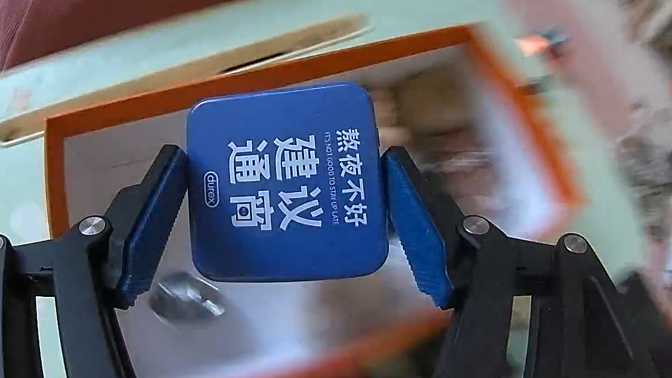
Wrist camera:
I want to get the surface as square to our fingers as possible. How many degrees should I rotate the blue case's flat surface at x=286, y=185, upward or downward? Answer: turn it 42° downward
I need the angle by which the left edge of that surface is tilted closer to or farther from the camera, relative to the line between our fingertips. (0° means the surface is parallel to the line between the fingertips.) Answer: 7° farther from the camera
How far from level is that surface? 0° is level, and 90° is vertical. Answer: 14°
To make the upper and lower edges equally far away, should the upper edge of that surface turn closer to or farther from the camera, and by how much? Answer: turn it 8° closer to the camera
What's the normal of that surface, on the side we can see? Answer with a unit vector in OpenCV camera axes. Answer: (0.04, -0.12, -0.99)
